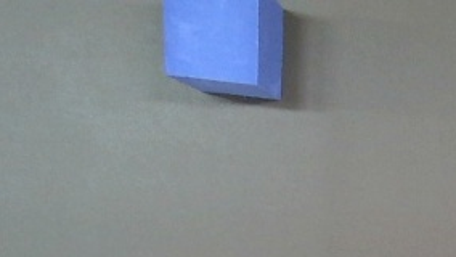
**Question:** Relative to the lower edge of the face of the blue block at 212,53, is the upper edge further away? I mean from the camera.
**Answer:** Yes.

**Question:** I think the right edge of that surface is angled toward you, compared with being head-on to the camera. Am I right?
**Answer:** Yes.

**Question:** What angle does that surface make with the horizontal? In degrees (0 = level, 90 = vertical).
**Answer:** 0°.

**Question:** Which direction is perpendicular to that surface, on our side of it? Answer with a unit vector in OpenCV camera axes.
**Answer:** [-0.31, -0.09, -0.95]

